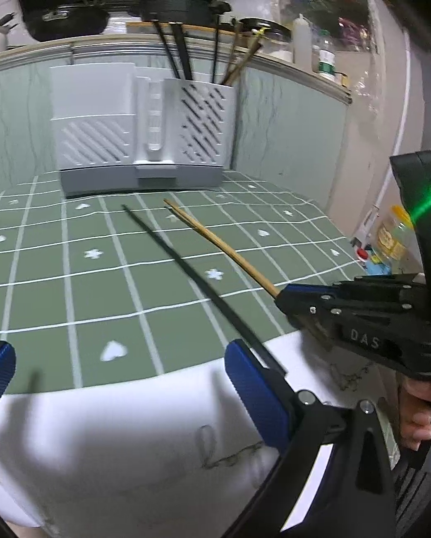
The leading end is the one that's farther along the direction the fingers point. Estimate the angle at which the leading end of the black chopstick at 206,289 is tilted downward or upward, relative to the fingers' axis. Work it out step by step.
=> Ends: upper 122,205; lower 283,377
Axis, lower to upper (right, down, forward): x=-0.64, y=-0.59, z=0.50
Fingers: x=-0.37, y=-0.25, z=0.90
Result: Upward by 25 deg.
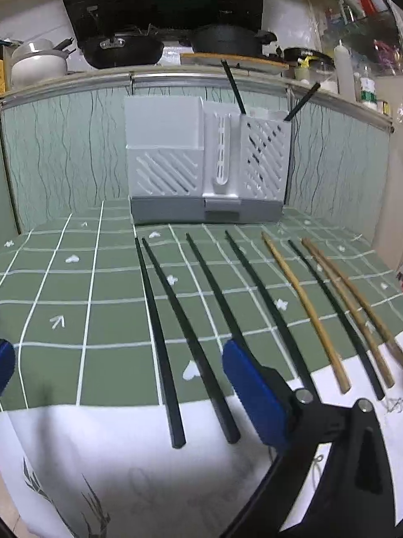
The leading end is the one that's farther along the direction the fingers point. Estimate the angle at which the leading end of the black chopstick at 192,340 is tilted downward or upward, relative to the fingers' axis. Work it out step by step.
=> Ends: upper 142,238; lower 235,442
Axis, lower to upper (right, down, forward): x=-0.40, y=-0.53, z=0.75
Fingers: x=-0.32, y=-0.25, z=0.91
Result: Upward by 18 deg.
